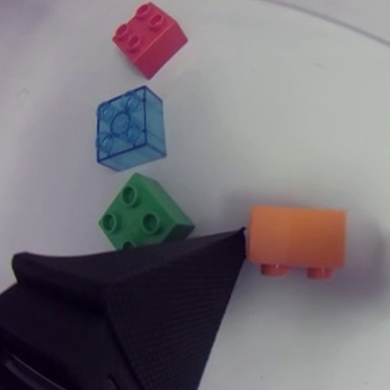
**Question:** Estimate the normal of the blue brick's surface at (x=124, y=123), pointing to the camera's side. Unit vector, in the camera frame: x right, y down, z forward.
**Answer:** [-0.41, -0.12, -0.90]

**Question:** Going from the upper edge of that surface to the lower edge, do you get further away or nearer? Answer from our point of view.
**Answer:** nearer

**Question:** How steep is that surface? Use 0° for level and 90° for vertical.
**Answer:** 1 degree

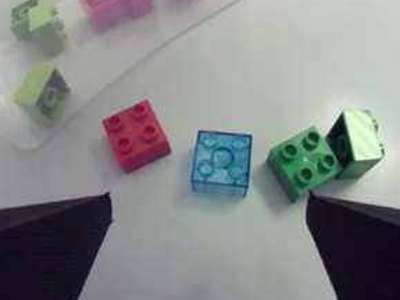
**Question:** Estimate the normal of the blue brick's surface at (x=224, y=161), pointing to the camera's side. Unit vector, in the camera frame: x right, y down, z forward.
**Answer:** [-0.04, -0.38, -0.93]

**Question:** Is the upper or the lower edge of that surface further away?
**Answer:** upper

